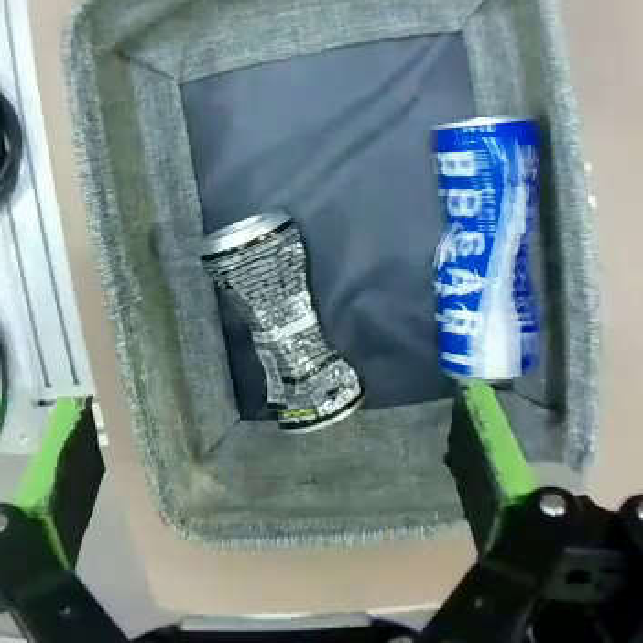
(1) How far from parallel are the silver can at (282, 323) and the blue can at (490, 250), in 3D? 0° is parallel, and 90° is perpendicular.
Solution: 19 degrees.
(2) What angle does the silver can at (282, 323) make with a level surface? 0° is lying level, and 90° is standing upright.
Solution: 5 degrees.
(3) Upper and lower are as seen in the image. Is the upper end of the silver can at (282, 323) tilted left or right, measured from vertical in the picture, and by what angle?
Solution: 23 degrees left.
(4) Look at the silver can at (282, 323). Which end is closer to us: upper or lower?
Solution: Upper.
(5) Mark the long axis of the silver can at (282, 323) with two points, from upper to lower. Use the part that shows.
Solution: (238, 220) and (326, 426)
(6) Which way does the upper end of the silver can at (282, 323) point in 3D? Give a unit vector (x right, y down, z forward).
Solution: x=-0.37, y=-0.88, z=-0.28
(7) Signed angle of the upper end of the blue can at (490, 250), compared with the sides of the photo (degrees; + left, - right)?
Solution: -1
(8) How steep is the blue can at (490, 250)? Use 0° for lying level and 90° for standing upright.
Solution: 5 degrees.
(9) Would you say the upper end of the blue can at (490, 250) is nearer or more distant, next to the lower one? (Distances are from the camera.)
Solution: Nearer.
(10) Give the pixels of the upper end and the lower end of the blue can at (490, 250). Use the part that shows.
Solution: (488, 117) and (485, 383)
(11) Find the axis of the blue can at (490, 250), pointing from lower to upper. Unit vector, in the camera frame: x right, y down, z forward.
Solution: x=-0.04, y=-0.94, z=-0.34
